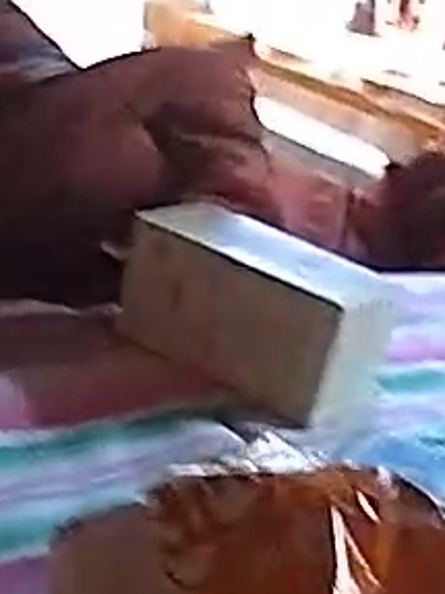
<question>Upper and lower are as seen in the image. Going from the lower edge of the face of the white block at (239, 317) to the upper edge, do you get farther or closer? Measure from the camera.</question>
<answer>Closer</answer>
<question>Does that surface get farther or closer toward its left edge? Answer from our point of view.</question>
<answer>Farther</answer>
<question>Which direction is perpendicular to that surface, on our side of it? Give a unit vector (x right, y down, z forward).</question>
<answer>x=-0.55, y=0.13, z=-0.82</answer>
